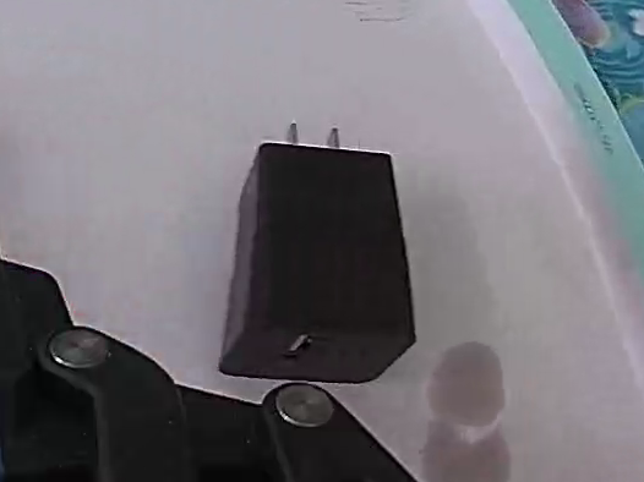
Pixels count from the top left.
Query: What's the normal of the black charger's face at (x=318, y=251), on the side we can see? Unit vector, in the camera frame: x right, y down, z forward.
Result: (0.31, -0.49, -0.81)
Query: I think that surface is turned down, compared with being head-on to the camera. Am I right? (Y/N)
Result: N
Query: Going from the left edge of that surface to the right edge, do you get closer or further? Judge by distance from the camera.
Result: further
